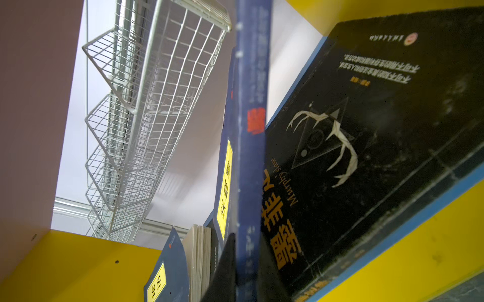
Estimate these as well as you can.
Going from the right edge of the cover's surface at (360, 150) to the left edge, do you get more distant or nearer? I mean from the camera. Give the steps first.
Normal (right, down, forward): [-0.85, -0.37, -0.37]
Result: More distant.
